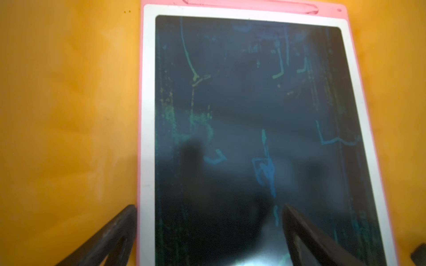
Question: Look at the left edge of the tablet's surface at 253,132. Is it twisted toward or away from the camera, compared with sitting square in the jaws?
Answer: Toward the camera

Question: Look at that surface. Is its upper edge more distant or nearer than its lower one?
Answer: More distant

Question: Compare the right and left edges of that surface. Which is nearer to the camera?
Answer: The left edge

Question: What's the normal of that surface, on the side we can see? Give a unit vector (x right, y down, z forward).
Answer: x=0.16, y=-0.14, z=-0.98

